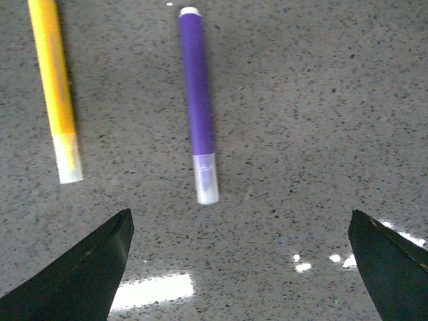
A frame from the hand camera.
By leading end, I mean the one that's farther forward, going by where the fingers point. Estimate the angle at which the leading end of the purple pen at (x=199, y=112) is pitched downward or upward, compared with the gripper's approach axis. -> Up by 66°
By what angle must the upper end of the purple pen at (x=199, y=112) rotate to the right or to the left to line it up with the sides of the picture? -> Turn it right by 6°
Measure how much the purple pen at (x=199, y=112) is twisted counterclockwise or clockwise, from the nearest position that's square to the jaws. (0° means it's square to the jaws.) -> CCW by 8°
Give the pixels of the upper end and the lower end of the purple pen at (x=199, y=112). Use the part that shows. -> (x=189, y=7) and (x=208, y=204)
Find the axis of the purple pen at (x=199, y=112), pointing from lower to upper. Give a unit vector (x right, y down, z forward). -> [-0.09, -0.99, -0.08]
